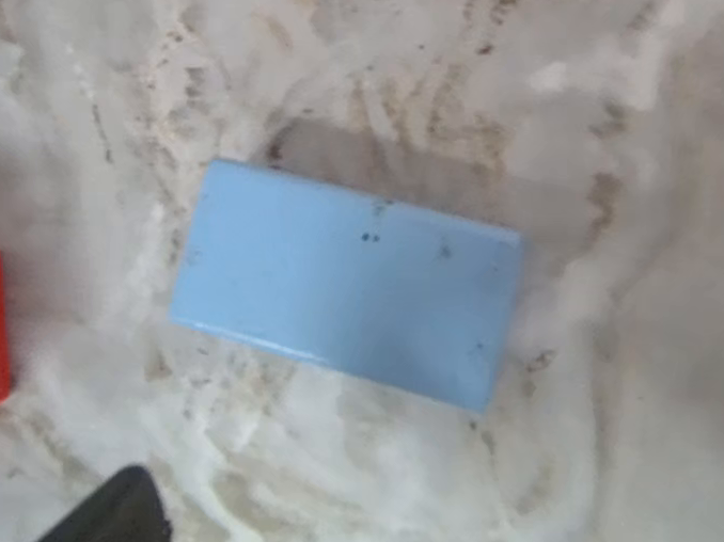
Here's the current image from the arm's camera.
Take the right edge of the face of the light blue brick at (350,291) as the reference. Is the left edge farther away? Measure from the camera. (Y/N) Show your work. Normal (right, down, forward): (-0.31, 0.05, -0.95)
Result: Y
